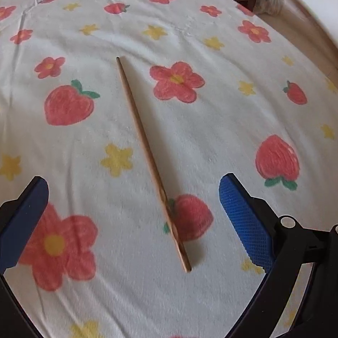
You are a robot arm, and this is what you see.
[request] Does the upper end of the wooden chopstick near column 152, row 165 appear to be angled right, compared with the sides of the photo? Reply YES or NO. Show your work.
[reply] Ends: upper column 116, row 57; lower column 187, row 272
Result: NO
